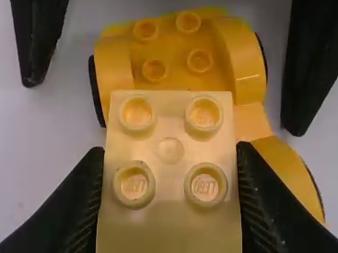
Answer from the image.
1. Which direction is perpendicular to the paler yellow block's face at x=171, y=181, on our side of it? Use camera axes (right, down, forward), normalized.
[-0.01, -0.26, -0.97]
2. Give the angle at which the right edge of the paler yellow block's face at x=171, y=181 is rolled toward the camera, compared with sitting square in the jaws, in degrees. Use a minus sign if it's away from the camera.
0
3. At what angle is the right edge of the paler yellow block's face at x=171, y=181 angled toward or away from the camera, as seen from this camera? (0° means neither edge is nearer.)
0 degrees
